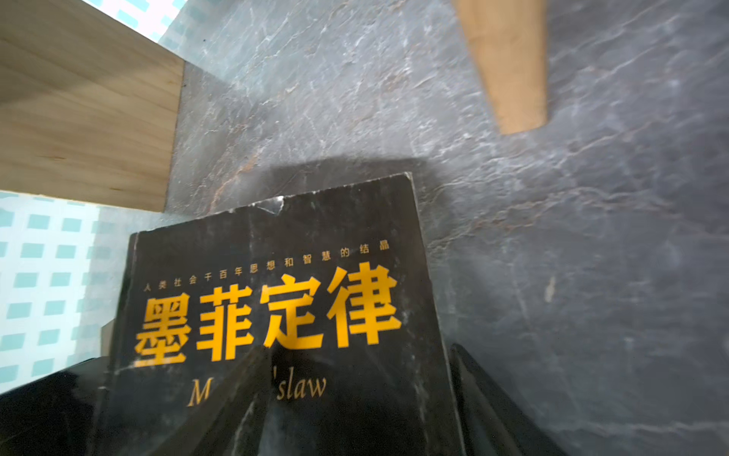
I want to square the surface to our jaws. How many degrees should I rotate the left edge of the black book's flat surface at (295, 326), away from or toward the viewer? Turn it toward the viewer by 14°.
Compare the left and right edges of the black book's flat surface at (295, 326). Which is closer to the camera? Right.
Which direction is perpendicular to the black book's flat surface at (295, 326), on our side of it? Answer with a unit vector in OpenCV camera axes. [-0.21, -0.28, -0.94]
